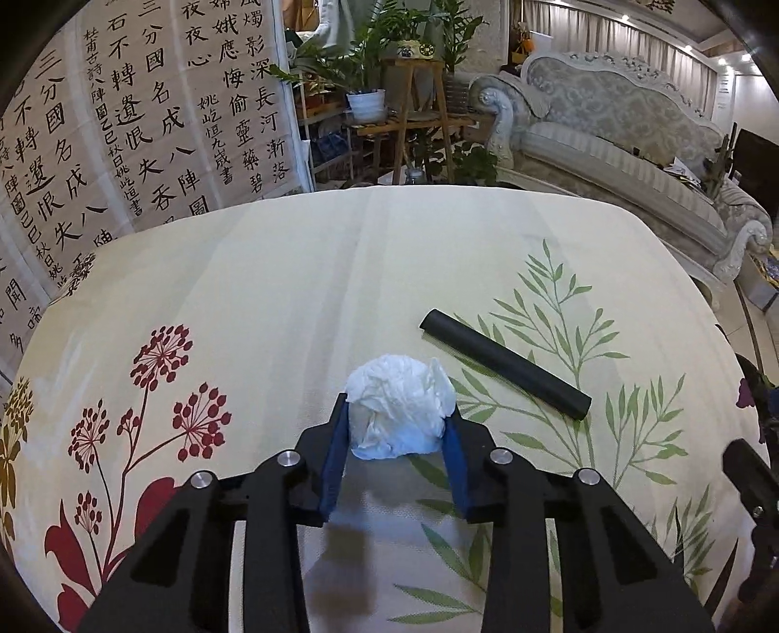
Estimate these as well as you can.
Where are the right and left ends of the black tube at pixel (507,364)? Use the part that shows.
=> (587,413) and (424,315)
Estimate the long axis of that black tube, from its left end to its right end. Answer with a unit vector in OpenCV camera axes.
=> x=0.77, y=0.47, z=-0.43
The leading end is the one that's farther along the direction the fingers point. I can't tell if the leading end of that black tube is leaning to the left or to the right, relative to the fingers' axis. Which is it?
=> To the left.
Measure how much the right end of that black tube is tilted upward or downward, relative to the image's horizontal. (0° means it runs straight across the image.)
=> Downward by 31 deg.
